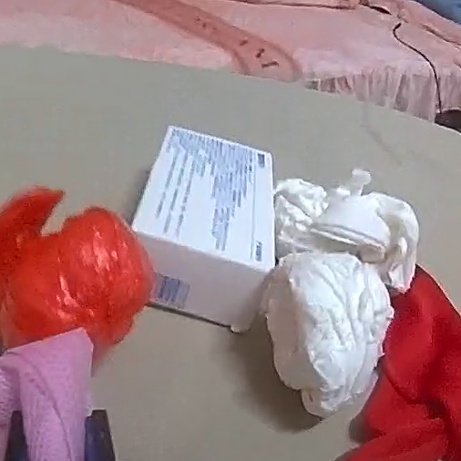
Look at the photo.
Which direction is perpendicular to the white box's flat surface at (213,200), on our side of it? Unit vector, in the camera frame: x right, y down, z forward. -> [0.28, -0.81, -0.52]
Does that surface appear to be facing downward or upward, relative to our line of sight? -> Upward.
